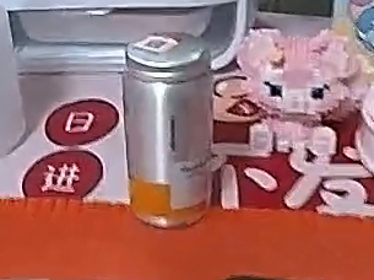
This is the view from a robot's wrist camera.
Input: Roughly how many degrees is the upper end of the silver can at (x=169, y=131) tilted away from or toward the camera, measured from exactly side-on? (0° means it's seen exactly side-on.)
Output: Toward by 28 degrees
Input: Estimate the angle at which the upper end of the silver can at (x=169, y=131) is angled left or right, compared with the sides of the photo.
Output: Left by 1 degree
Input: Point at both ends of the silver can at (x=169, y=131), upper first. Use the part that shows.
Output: (x=167, y=35) and (x=172, y=227)
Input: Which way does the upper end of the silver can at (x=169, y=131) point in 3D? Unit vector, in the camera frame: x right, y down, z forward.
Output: (-0.02, -0.88, -0.47)
